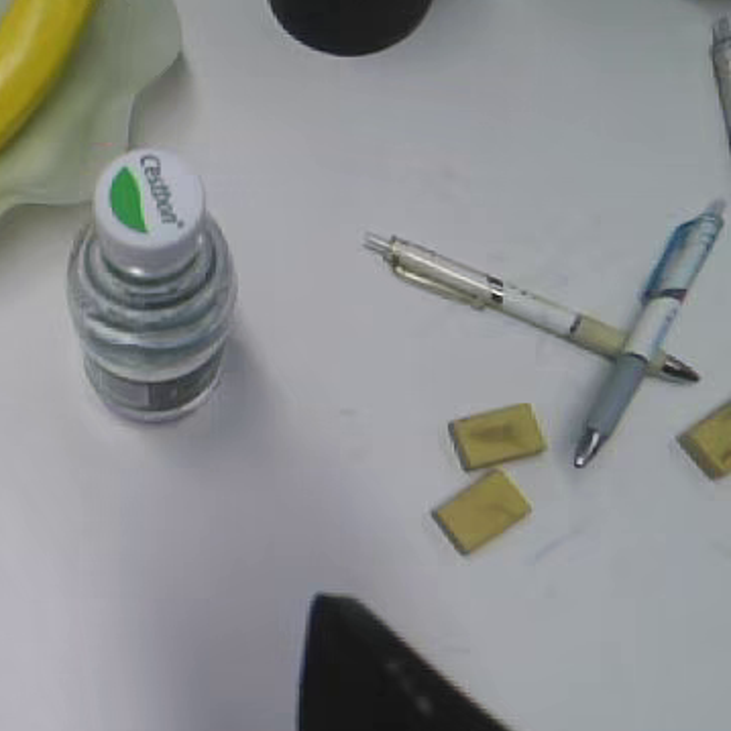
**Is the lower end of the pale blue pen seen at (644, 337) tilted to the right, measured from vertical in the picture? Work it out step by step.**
Ends: lower (580, 468); upper (713, 198)
Result: No.

